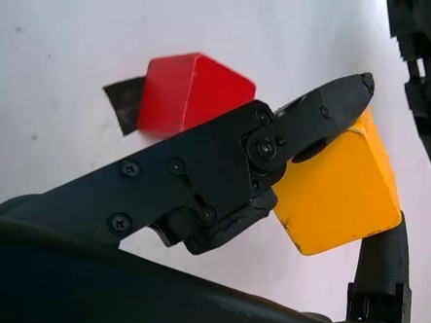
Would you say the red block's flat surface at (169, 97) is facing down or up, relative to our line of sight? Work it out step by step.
Normal (right, down, forward): [-0.78, -0.22, -0.59]
Result: Up

